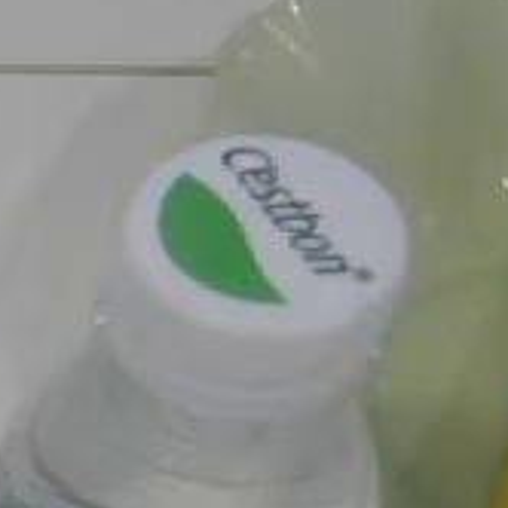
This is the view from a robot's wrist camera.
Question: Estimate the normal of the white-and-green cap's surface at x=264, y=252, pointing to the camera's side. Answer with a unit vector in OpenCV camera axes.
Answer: x=0.16, y=-0.67, z=-0.73

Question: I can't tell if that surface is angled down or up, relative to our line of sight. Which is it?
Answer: up

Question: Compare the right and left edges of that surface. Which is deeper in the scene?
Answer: right

